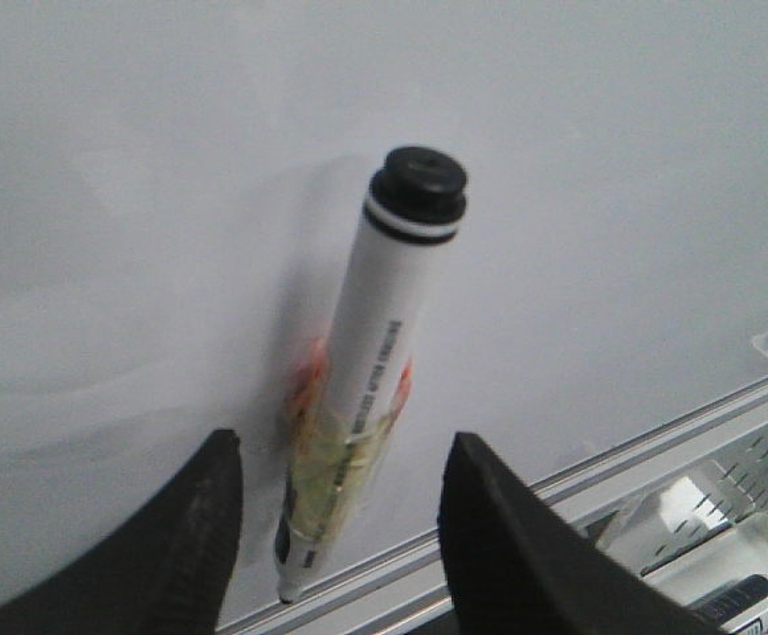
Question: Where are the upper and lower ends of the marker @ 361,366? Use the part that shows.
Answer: 432,149 and 284,601

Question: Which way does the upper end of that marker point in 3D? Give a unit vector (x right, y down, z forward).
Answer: [0.26, -0.76, -0.60]

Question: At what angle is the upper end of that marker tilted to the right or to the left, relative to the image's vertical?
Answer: 18° right

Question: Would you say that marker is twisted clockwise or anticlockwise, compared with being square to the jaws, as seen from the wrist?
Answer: Clockwise

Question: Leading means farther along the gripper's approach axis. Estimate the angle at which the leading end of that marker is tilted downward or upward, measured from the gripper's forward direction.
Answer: 74° down

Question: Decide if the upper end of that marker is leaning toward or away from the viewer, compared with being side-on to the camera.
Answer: Toward

